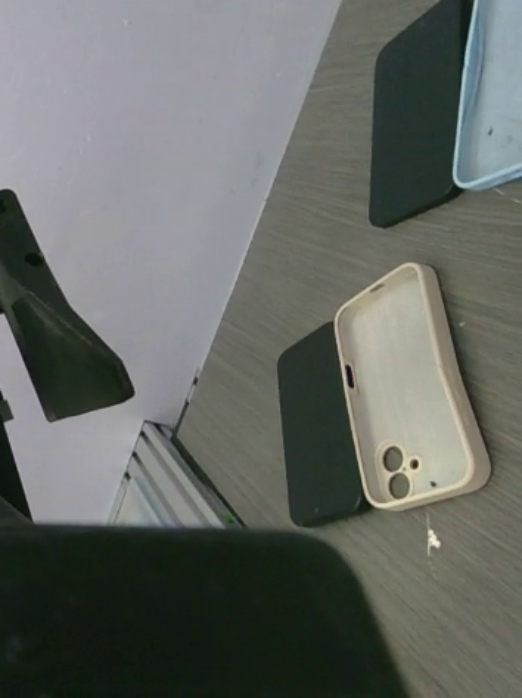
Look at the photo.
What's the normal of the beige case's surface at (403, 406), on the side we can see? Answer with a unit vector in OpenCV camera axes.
(-0.86, -0.19, -0.48)
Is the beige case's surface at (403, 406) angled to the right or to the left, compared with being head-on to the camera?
left
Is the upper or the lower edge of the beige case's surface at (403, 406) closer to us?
lower
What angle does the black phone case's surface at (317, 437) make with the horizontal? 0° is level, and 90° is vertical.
2°
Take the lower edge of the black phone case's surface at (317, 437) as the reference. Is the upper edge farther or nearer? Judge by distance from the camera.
farther
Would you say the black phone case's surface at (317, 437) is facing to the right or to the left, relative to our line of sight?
left
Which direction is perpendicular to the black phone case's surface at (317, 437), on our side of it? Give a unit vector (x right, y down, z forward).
(-0.83, -0.23, -0.50)
